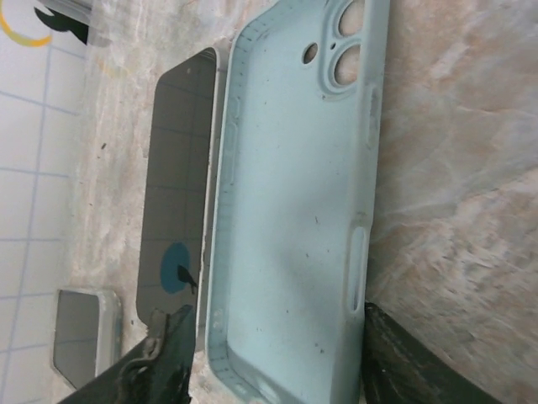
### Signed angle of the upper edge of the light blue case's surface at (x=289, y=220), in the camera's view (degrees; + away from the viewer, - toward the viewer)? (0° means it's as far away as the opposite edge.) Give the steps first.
Normal (right, down, forward): x=-0.71, y=-0.10, z=-0.70
Result: 5

